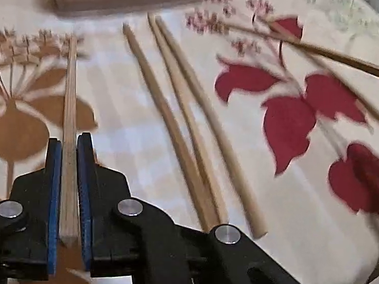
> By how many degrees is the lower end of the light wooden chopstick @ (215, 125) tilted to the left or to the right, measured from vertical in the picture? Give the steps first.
Ends: lower (262, 236); upper (157, 17)
Result: 26 degrees right.
